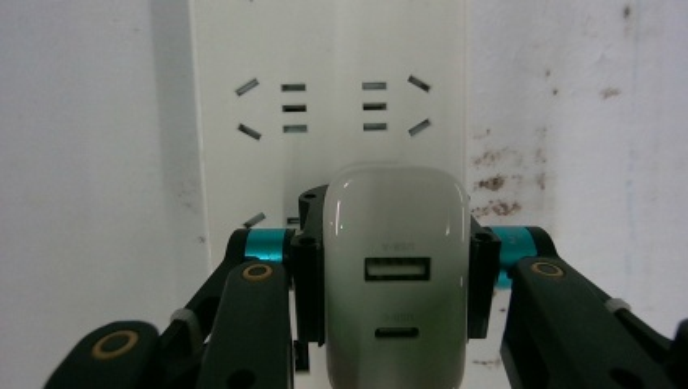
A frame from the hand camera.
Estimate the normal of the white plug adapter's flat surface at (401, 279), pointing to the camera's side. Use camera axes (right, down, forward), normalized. (-0.01, 0.08, -1.00)
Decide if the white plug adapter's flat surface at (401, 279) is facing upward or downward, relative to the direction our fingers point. Up.
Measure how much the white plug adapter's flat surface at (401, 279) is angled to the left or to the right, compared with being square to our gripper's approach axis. 1° left.
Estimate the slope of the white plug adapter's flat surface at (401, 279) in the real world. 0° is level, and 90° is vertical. 4°.
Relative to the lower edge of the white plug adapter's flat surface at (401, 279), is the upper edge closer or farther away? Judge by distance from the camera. Closer.
